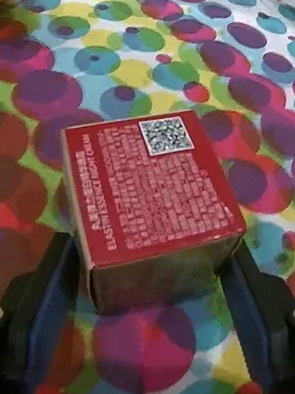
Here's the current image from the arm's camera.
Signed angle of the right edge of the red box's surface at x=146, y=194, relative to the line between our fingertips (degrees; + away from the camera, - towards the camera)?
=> 2
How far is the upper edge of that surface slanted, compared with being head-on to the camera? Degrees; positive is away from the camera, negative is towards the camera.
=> 30
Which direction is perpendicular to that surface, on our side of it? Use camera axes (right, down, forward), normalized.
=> (0.04, -0.50, -0.87)
